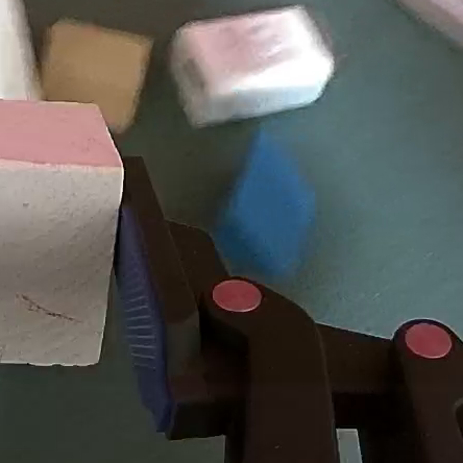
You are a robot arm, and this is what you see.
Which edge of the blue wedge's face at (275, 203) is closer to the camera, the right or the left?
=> the left edge
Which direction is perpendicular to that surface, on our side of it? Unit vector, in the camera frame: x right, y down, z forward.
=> [0.84, 0.03, -0.54]
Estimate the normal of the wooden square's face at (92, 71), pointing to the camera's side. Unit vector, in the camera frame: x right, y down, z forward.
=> [0.19, 0.34, -0.92]
